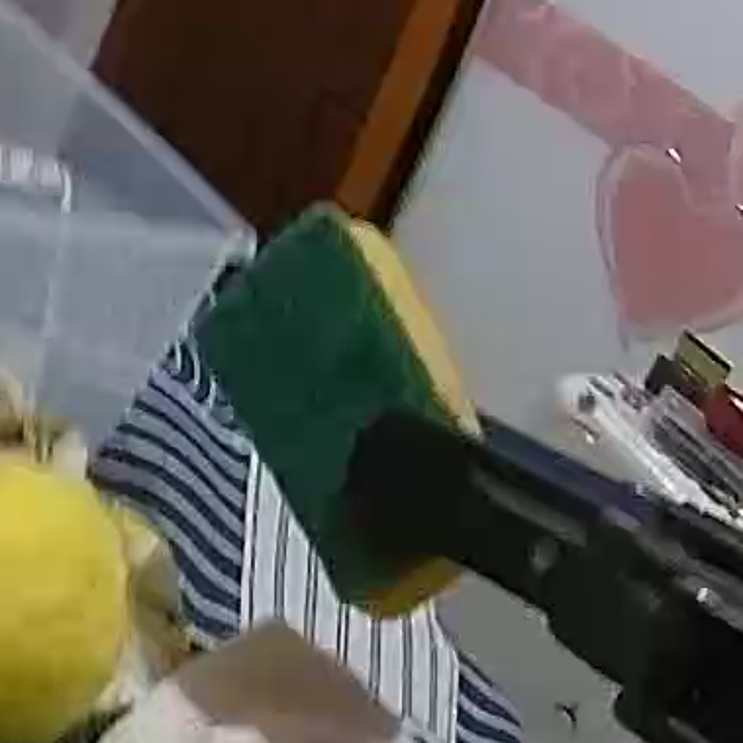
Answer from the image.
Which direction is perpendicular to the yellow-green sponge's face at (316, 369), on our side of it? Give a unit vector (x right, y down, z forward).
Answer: (-0.33, -0.11, -0.94)
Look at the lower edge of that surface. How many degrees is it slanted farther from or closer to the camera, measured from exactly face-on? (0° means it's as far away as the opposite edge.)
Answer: Closer to the camera by 7 degrees.
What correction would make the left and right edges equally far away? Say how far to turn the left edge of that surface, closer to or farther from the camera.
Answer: Turn it closer to the camera by 22 degrees.
